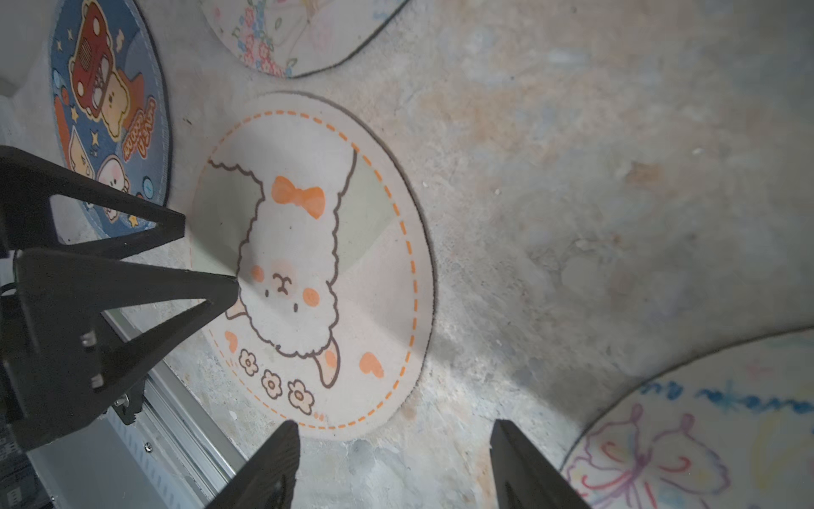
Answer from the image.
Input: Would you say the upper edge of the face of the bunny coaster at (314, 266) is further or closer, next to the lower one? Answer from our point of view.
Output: closer
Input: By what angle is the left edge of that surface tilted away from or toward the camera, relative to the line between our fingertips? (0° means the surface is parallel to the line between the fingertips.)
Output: 27 deg away from the camera
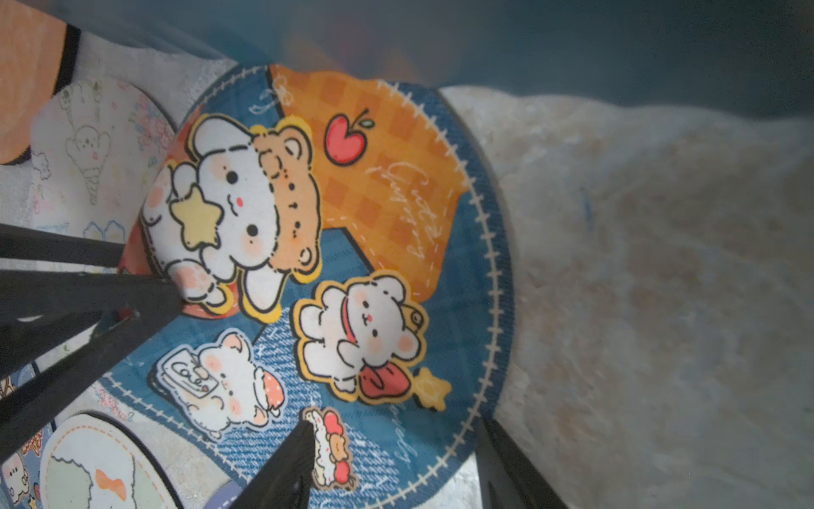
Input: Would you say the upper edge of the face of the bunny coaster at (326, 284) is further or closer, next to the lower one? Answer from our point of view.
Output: closer
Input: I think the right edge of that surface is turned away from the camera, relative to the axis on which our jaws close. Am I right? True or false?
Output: false
